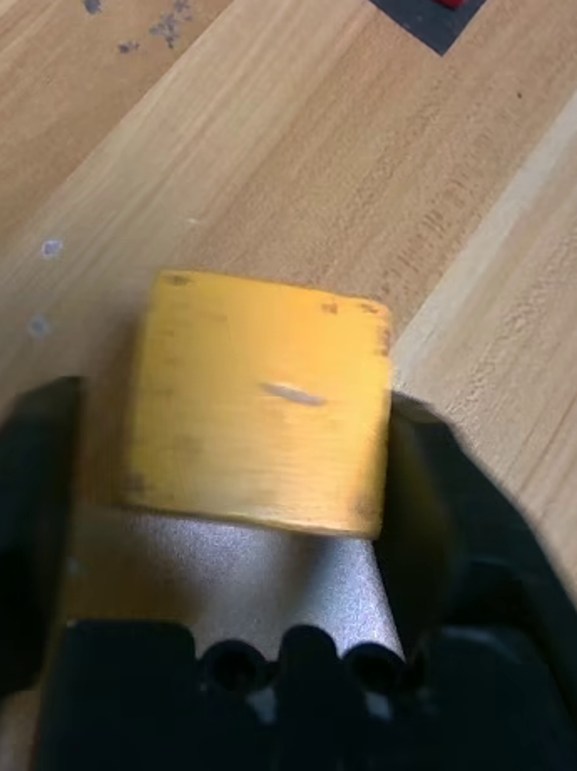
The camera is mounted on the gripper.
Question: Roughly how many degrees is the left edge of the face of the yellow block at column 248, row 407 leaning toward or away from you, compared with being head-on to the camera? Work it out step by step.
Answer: Normal (right, down, forward): (0.15, -0.14, -0.98)
Result: Toward me by 5 degrees

